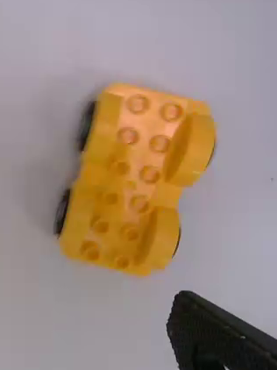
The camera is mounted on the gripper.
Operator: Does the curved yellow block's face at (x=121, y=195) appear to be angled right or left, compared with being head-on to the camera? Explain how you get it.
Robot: Normal (right, down, forward): (0.24, 0.19, -0.95)
Result: Right
